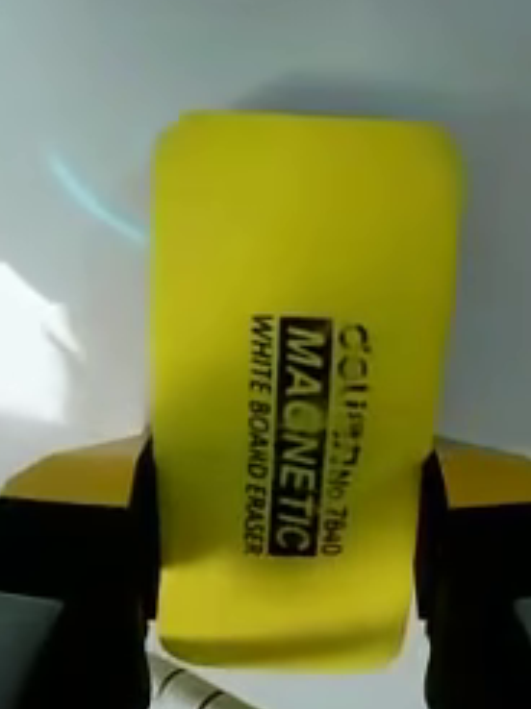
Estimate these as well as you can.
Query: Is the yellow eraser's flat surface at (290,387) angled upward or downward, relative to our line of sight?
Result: Down.
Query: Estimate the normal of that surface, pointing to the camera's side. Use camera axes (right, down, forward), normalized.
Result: x=-0.02, y=0.22, z=-0.97
